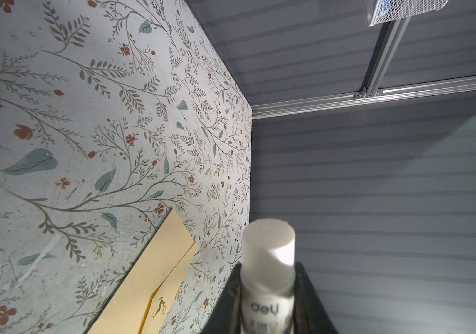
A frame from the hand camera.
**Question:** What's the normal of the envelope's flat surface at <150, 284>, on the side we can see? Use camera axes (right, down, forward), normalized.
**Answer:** [0.92, -0.05, -0.39]

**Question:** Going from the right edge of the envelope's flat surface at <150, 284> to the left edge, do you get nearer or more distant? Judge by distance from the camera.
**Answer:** nearer

